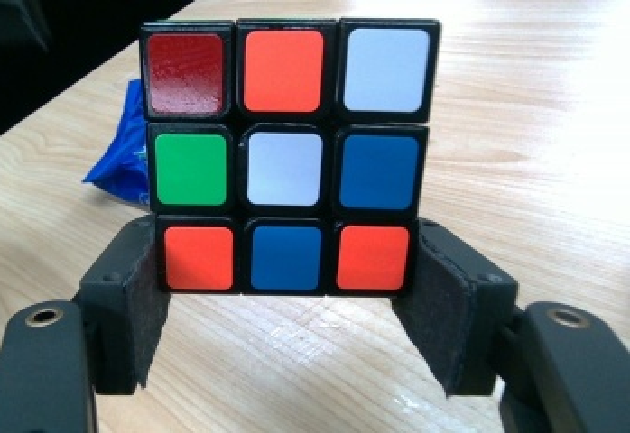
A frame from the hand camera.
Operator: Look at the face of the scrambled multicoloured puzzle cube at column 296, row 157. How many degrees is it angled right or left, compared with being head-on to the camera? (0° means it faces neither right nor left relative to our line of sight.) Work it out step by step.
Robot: Normal (right, down, forward): (0.11, 0.24, -0.96)
Result: 4° right
